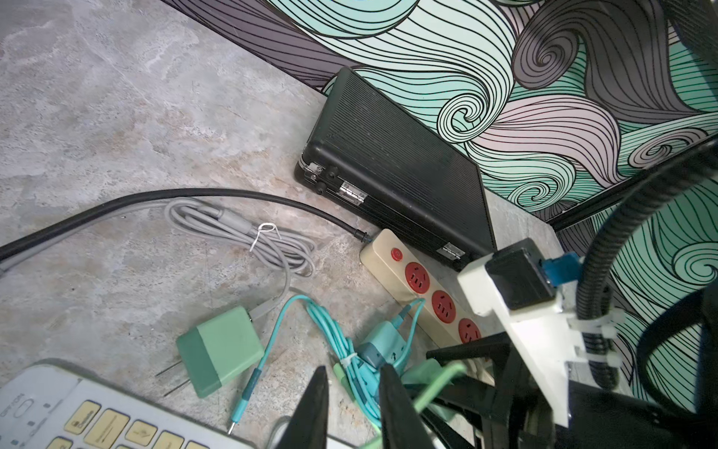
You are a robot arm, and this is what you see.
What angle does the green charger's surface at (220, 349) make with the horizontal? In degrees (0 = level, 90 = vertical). 3°
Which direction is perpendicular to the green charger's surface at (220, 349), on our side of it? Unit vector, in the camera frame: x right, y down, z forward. x=0.48, y=-0.47, z=-0.74
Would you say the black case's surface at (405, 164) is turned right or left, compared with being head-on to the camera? right
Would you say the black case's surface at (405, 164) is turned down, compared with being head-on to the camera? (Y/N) N
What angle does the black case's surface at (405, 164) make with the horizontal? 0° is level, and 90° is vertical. 1°
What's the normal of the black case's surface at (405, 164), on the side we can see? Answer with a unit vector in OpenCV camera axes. x=0.51, y=-0.49, z=-0.71
